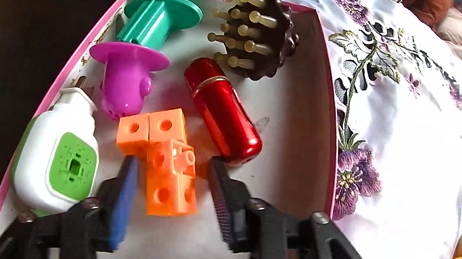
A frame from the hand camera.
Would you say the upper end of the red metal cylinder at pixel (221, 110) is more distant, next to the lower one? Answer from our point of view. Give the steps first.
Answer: Ends: upper (195, 59); lower (245, 162)
Axis, lower to upper (right, down, forward): x=-0.42, y=-0.87, z=0.24
Result: yes
